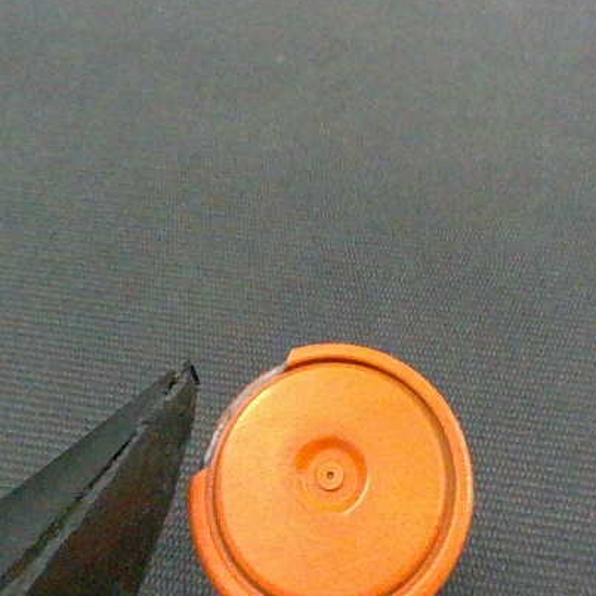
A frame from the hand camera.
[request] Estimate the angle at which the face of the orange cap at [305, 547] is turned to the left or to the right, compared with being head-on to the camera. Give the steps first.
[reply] Normal (right, down, forward): x=-0.09, y=-0.48, z=-0.88
Result: Left by 4°.
